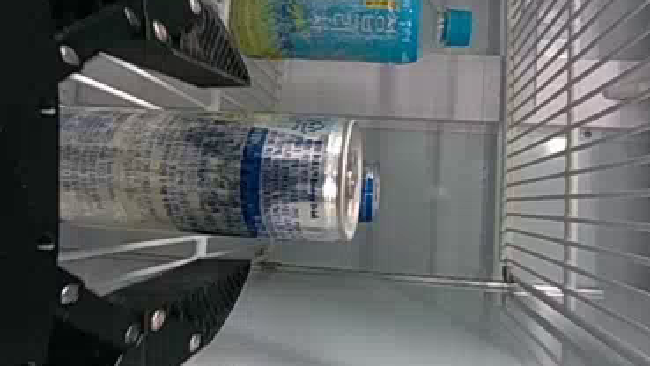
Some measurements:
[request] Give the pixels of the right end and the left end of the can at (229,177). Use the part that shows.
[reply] (362,184) and (58,167)
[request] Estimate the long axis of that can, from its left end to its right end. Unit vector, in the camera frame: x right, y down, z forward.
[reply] x=0.98, y=0.05, z=-0.19
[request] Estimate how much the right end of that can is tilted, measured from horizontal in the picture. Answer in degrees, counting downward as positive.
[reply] 3
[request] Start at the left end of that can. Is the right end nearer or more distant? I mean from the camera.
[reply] Nearer
